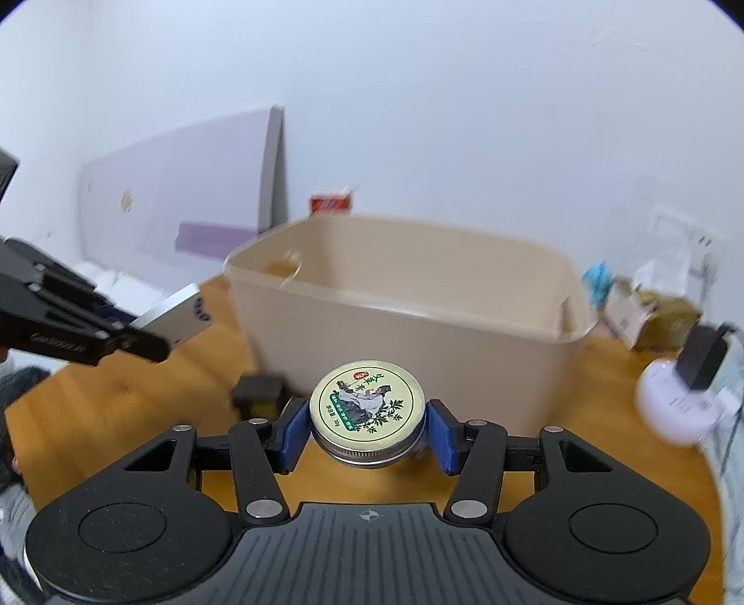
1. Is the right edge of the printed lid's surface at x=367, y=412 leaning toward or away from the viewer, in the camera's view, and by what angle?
6 deg toward.
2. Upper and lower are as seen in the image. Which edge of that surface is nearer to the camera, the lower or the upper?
Lower.
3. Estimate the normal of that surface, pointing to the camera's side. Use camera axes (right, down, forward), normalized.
[-0.07, -0.78, -0.62]
